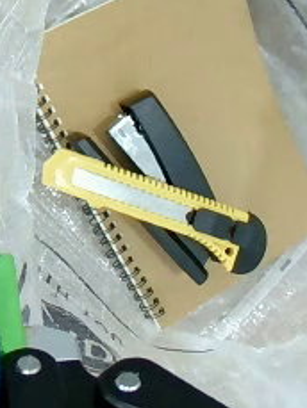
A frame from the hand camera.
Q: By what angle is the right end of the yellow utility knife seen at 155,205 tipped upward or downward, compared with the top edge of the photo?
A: downward by 22 deg
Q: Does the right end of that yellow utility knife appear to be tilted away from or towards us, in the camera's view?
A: away from us
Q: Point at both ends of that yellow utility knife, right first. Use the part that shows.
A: 266,248 and 45,161
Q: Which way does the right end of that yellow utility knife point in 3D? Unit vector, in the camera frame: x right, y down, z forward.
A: [0.82, 0.33, 0.47]
